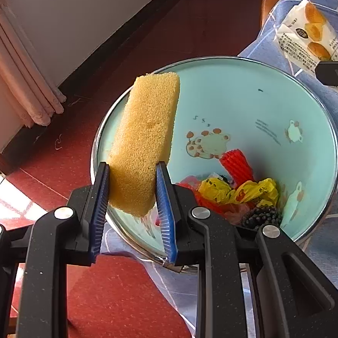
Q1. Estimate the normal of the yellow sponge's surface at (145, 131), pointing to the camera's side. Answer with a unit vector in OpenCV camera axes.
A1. x=-0.03, y=-0.30, z=-0.95

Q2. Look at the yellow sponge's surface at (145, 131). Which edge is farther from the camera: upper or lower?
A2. upper

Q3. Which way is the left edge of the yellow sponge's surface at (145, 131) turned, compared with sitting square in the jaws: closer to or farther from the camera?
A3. farther

